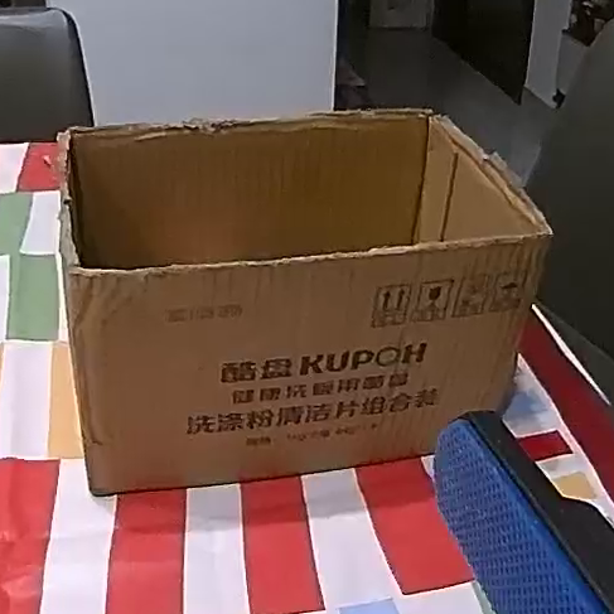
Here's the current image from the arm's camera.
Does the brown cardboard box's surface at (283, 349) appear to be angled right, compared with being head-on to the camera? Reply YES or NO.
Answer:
YES
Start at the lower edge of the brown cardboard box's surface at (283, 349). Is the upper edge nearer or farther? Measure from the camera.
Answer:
nearer
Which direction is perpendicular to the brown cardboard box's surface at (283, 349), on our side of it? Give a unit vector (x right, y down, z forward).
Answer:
[0.24, 0.62, -0.74]
